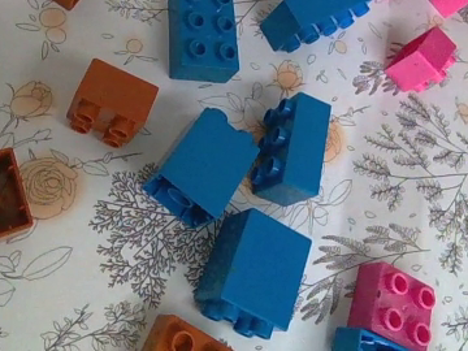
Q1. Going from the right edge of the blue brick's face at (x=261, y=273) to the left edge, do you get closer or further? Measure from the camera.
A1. Closer.

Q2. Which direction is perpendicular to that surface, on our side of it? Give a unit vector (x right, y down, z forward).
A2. [0.40, -0.21, -0.89]

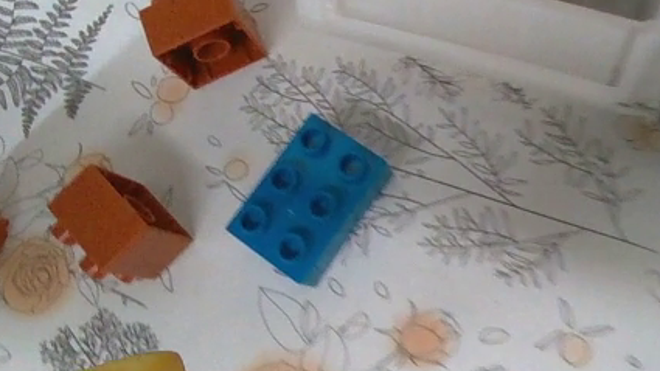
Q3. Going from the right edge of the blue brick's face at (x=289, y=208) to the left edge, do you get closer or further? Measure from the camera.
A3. Further.

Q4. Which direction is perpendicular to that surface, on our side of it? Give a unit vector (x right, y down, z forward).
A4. [-0.21, -0.21, -0.95]

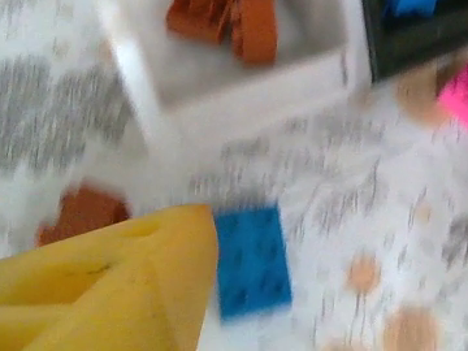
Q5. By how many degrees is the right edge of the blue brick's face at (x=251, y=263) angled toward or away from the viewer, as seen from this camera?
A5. 4° away.

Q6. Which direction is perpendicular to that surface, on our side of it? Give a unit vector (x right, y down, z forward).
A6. [0.03, -0.34, -0.94]

